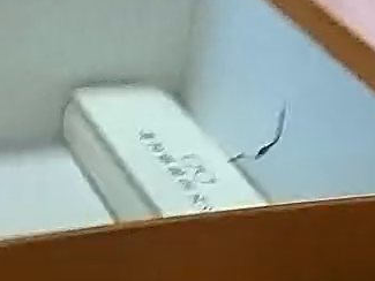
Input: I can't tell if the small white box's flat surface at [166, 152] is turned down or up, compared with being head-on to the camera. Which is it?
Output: Up
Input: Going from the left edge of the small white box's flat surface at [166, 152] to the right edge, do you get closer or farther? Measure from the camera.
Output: Farther
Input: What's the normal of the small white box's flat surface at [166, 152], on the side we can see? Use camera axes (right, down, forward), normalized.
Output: (0.24, -0.83, -0.50)
